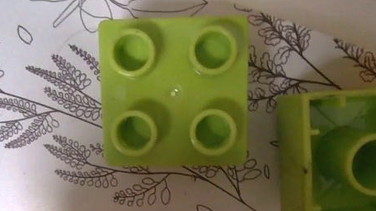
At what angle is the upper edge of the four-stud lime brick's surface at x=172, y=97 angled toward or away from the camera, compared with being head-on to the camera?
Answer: Away by 3 deg.
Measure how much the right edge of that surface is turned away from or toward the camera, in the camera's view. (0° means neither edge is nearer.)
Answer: Toward by 5 deg.
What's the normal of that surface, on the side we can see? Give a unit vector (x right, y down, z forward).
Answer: [-0.04, -0.03, -1.00]
